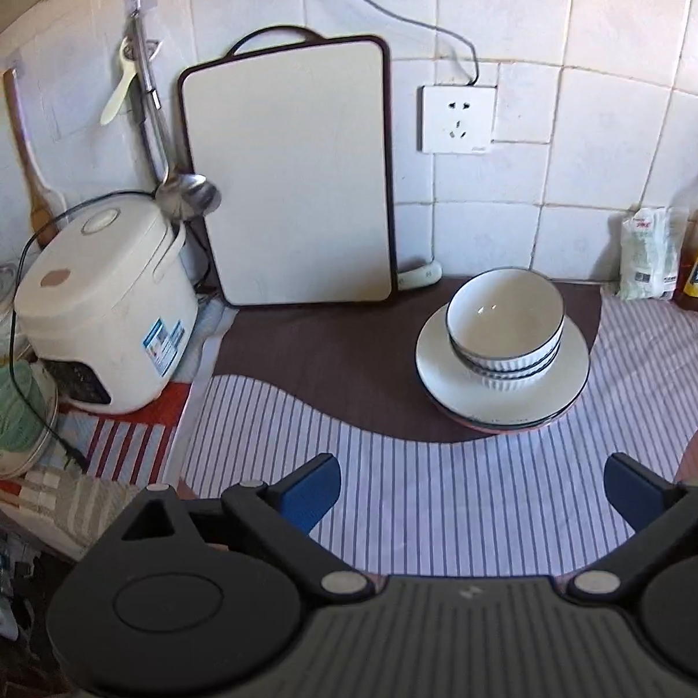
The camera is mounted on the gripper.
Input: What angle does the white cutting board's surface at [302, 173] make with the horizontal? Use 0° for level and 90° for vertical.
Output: 81°
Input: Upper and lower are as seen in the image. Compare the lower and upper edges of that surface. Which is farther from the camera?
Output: Lower
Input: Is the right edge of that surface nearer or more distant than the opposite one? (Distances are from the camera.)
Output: Nearer
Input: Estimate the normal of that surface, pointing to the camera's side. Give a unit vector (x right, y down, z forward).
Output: [-0.16, 0.63, -0.76]
